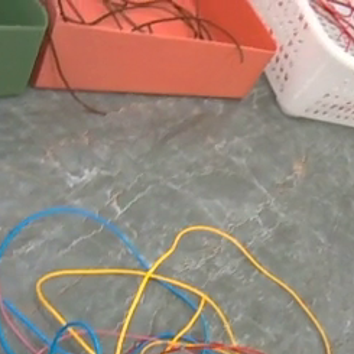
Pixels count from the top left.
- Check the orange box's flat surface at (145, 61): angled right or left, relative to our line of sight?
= Right.
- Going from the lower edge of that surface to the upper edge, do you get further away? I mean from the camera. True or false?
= False.
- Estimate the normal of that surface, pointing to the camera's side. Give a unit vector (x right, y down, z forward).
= [0.42, 0.79, -0.44]
